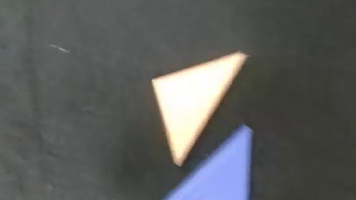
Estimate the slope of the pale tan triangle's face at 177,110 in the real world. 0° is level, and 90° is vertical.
5 degrees
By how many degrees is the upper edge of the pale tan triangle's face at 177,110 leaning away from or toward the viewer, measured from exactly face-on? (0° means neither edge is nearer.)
toward by 4 degrees
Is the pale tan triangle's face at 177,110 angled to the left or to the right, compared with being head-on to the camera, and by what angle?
right by 3 degrees
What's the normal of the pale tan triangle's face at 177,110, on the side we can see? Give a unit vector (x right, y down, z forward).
x=0.06, y=0.03, z=-1.00
